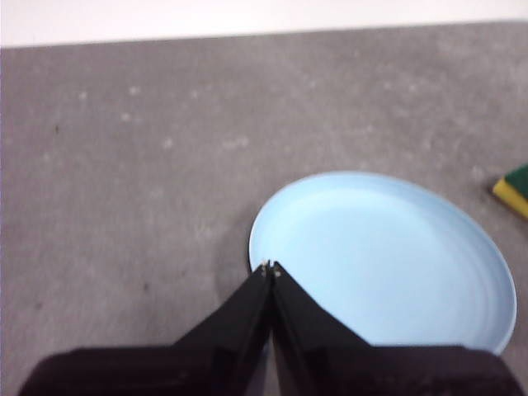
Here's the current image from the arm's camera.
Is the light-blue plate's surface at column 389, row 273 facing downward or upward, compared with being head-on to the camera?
up
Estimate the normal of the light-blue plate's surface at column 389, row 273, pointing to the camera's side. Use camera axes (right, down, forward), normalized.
x=0.04, y=-0.73, z=-0.68
